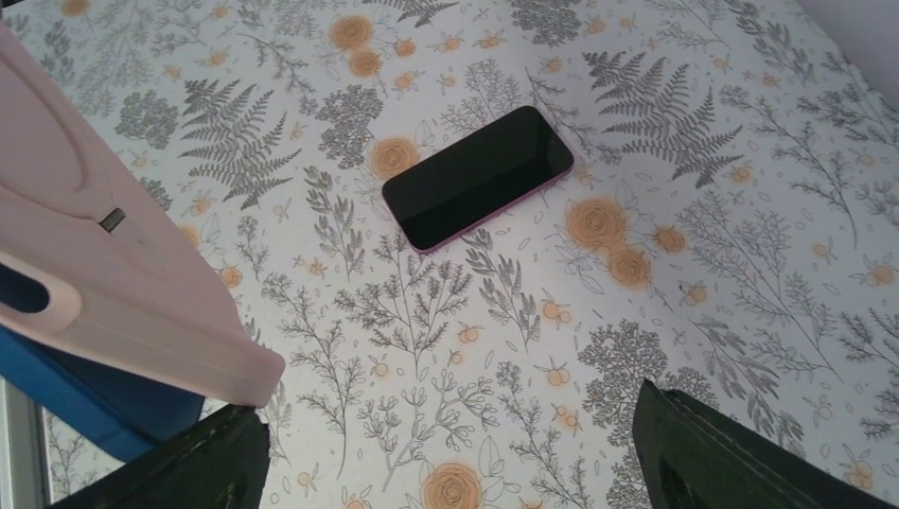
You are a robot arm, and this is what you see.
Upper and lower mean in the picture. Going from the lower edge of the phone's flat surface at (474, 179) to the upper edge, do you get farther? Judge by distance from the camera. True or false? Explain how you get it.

Normal (right, down, forward): x=-0.11, y=-0.31, z=-0.95
Result: True

